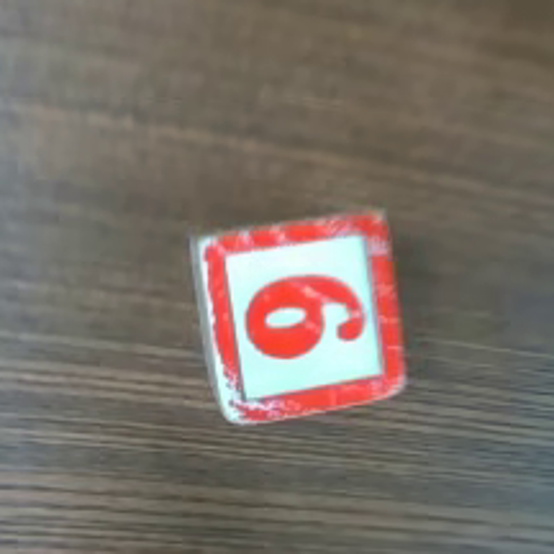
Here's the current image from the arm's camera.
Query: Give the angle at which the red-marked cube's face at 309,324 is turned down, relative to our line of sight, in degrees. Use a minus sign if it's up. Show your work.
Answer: Normal (right, down, forward): [0.14, 0.02, -0.99]
Result: 4
